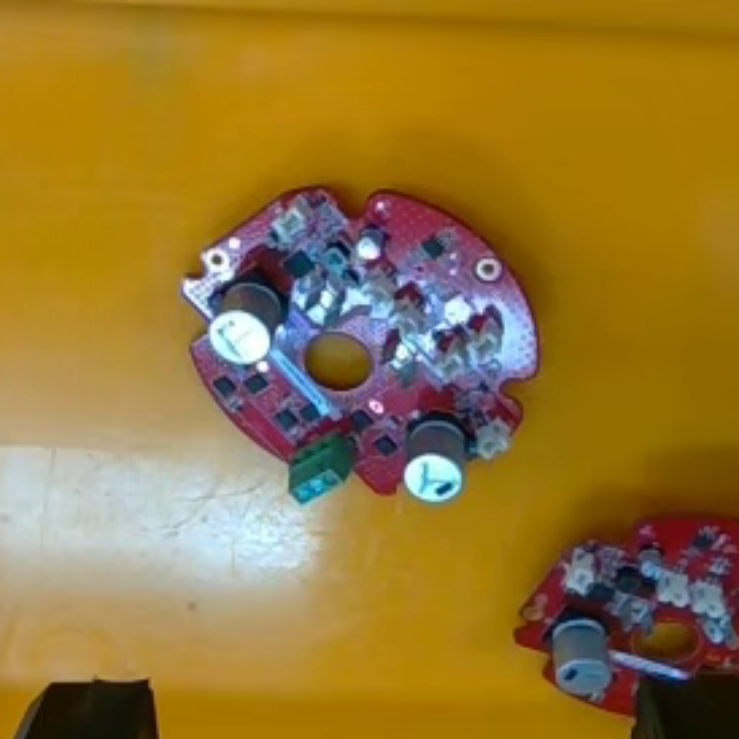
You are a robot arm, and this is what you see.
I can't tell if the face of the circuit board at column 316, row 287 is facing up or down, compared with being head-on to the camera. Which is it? Down
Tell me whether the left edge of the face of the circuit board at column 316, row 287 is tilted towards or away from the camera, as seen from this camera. Away
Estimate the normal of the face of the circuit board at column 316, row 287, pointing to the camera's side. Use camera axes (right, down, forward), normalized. x=-0.13, y=0.58, z=-0.80
